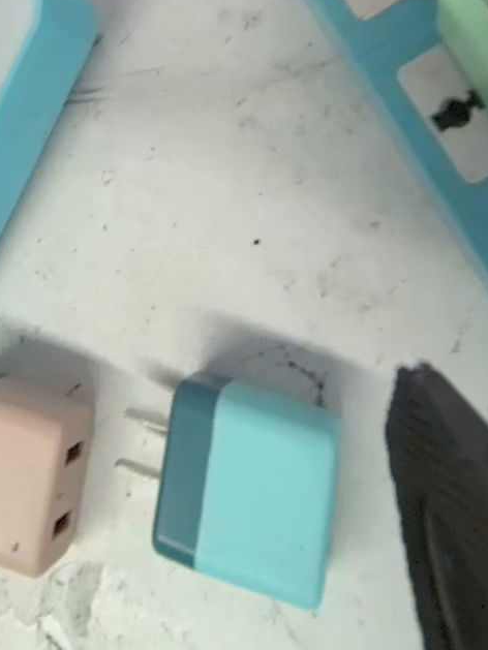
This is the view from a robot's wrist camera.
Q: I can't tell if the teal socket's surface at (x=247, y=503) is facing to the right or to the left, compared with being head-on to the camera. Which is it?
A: Left.
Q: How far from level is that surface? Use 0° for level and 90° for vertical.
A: 3°.
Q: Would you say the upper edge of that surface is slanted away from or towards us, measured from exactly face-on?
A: Towards.
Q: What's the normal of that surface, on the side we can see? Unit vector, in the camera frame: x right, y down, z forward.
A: x=-0.17, y=0.08, z=-0.98
